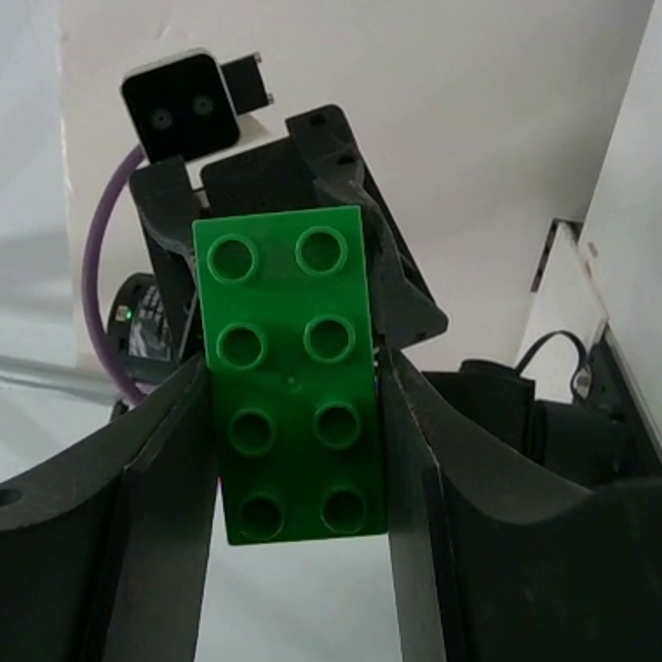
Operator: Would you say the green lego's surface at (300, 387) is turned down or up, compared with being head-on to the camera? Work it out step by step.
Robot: Normal (right, down, forward): x=-0.01, y=0.11, z=-0.99
Result: down
